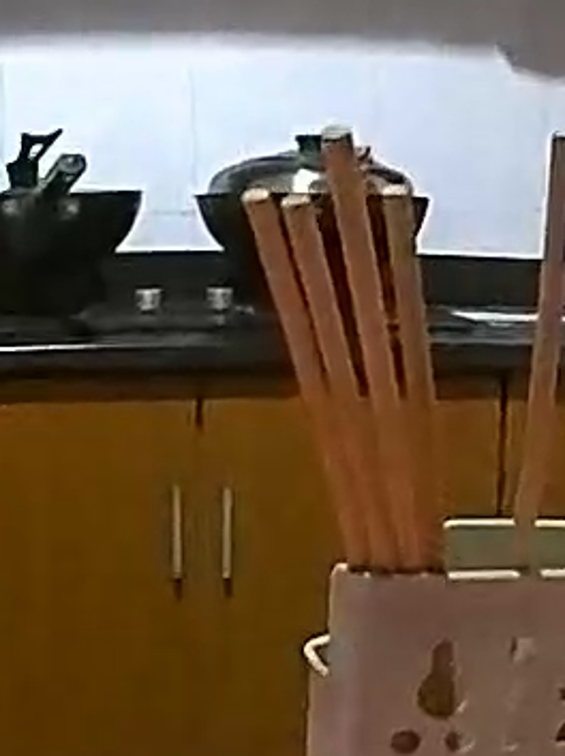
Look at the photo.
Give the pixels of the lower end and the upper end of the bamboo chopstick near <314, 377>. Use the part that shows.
<368, 567> and <256, 189>

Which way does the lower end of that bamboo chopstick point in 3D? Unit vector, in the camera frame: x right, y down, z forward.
x=0.25, y=0.81, z=0.53

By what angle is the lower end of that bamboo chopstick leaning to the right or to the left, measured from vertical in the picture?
17 degrees to the right

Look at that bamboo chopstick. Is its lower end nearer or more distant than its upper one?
more distant

